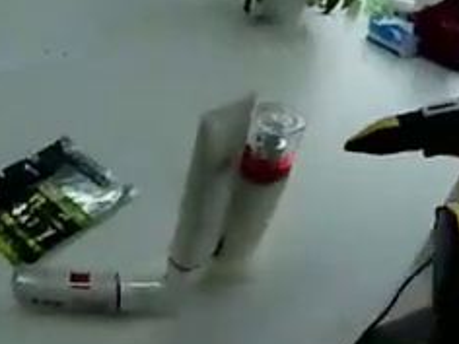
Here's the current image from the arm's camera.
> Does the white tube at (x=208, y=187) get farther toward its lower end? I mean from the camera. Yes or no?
yes
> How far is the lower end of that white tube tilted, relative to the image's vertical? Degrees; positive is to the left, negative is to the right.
14
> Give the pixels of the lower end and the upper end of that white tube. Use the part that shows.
(x=183, y=284) and (x=231, y=89)
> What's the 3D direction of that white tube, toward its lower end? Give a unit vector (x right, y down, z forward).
[-0.20, 0.78, 0.59]
